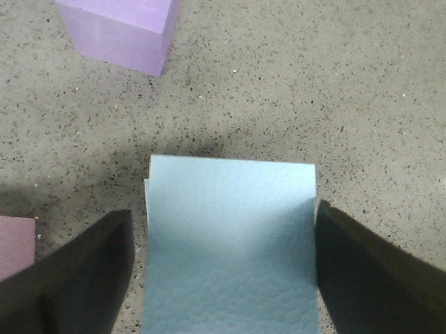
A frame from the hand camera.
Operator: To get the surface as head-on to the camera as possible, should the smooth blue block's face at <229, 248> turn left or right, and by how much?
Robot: turn it 3° left
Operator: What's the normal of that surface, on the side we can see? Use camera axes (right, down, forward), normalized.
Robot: (0.03, -0.14, -0.99)
